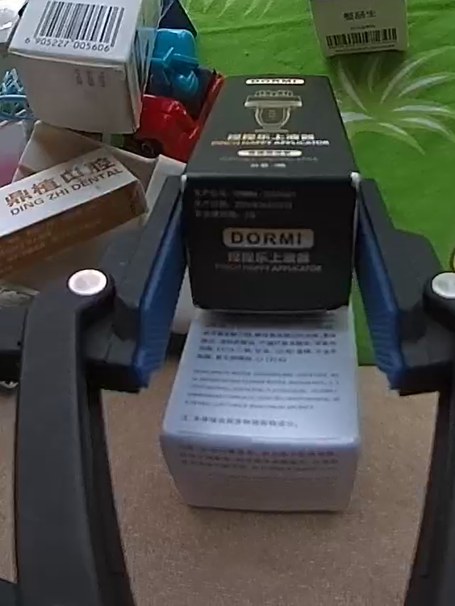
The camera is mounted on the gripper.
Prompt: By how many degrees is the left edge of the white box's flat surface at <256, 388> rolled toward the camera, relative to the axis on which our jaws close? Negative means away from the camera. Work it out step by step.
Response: Normal (right, down, forward): x=-0.11, y=-0.72, z=-0.69
Line between the fingertips: x=1.00, y=0.02, z=-0.08
Result: -4

